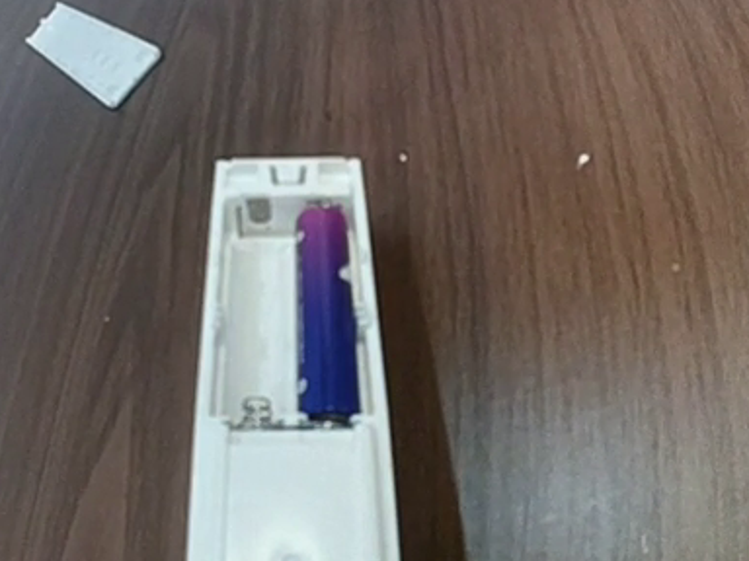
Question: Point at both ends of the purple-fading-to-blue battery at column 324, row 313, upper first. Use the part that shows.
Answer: column 317, row 205 and column 331, row 422

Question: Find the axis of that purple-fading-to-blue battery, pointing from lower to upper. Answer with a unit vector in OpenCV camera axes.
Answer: (-0.10, -0.80, 0.59)

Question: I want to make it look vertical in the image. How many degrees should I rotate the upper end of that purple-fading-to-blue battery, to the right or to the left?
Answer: turn it right by 4 degrees

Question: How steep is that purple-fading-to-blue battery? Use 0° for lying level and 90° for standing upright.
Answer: 5 degrees

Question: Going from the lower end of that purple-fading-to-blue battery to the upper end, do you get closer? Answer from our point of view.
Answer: no

